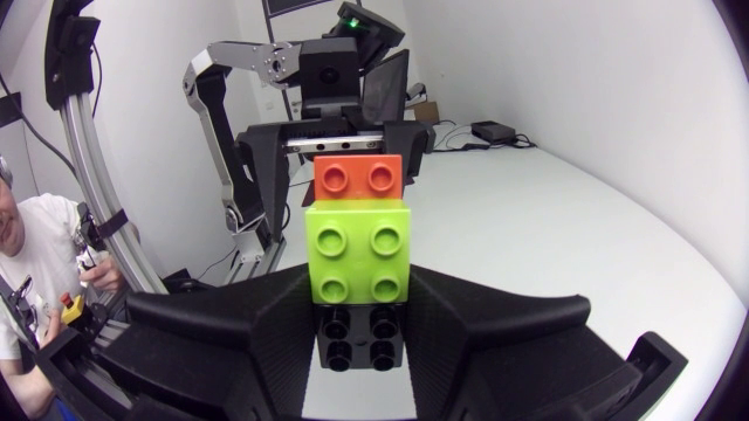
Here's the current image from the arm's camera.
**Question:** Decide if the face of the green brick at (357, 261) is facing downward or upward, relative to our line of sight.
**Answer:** Down.

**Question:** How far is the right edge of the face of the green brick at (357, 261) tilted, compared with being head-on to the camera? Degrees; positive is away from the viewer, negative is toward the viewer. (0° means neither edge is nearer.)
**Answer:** 1

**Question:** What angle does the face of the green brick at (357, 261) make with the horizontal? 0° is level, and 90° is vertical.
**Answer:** 78 deg.

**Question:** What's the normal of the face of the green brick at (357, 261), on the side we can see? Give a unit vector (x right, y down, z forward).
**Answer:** (0.08, 0.23, -0.97)

